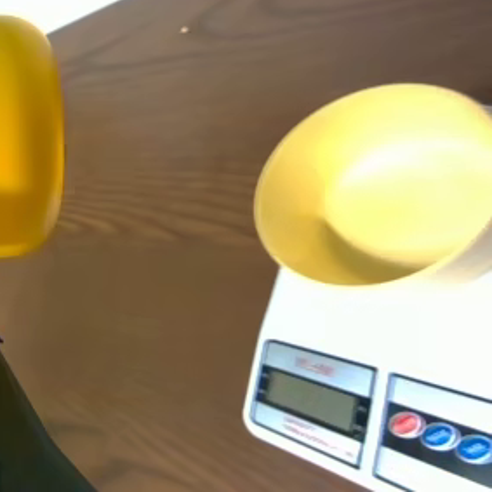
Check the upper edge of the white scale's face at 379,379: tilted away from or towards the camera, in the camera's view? Away from the camera
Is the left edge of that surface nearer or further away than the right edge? Further away
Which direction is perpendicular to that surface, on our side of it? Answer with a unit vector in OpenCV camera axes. (-0.60, -0.26, -0.76)
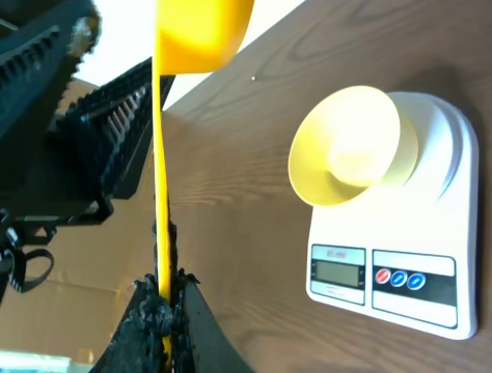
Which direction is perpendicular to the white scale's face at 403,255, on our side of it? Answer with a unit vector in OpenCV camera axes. (-0.80, -0.15, -0.58)
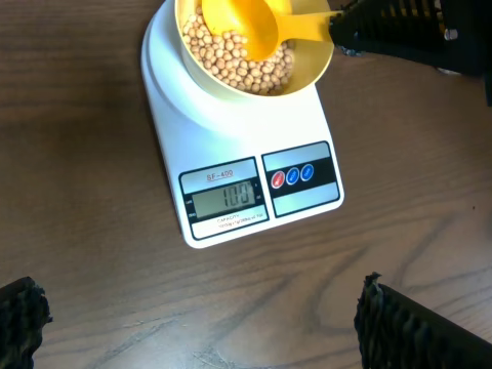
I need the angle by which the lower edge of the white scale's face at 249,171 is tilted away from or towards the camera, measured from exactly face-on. 6 degrees towards the camera
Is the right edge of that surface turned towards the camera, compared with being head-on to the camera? No
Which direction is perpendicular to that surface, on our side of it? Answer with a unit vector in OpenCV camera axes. (0.37, -0.07, -0.93)
